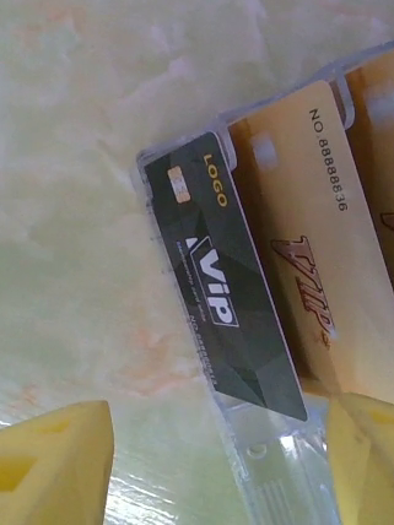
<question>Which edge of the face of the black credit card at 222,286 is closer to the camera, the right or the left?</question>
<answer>the right edge</answer>
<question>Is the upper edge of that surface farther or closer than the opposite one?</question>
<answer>closer</answer>
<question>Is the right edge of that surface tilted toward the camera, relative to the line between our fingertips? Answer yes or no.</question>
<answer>yes</answer>
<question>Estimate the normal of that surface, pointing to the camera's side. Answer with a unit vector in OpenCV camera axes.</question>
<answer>(-0.80, 0.35, -0.49)</answer>
